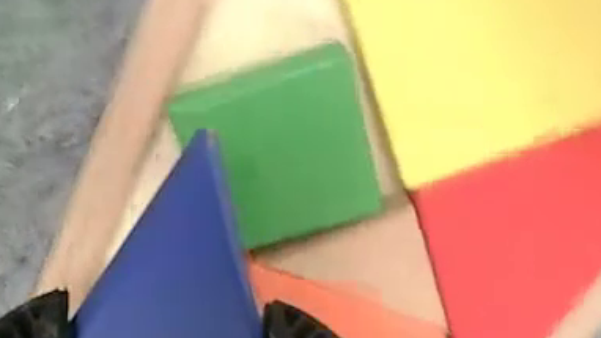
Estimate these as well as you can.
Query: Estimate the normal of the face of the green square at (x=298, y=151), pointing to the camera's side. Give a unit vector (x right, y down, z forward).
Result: x=0.21, y=0.39, z=-0.90
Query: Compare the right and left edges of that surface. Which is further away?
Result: The right edge
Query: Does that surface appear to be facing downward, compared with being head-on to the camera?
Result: Yes
